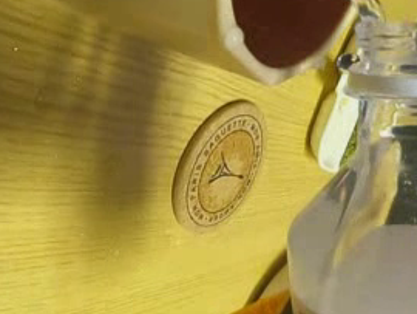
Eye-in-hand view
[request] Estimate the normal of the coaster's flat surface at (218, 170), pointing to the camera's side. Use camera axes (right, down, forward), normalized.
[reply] (0.79, 0.24, -0.56)
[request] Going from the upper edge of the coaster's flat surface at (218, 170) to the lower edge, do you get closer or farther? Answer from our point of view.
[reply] Farther.
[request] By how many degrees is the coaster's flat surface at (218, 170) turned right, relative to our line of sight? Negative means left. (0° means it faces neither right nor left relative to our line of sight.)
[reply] 57
